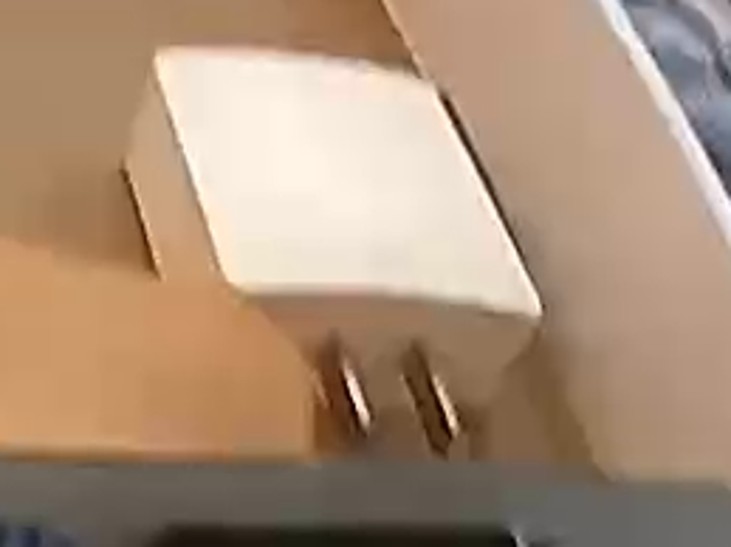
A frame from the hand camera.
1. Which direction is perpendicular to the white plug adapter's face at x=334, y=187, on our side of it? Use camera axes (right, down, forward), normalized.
(0.33, -0.70, -0.63)
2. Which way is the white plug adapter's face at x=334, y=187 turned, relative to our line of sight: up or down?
up
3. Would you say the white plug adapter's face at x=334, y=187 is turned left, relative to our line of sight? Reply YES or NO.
NO
